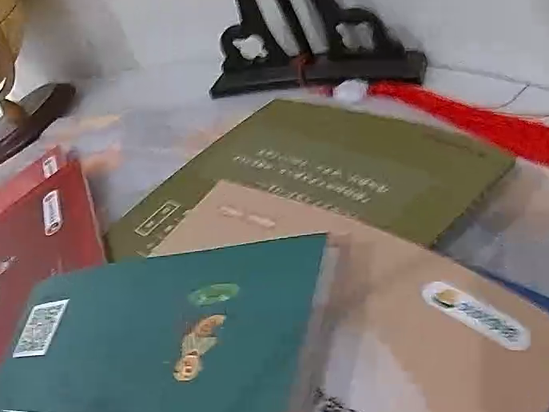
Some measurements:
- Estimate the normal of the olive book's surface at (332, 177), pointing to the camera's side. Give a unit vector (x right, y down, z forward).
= (-0.36, -0.76, -0.54)
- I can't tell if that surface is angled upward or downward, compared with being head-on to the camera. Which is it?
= upward
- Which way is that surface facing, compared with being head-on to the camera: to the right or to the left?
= to the left
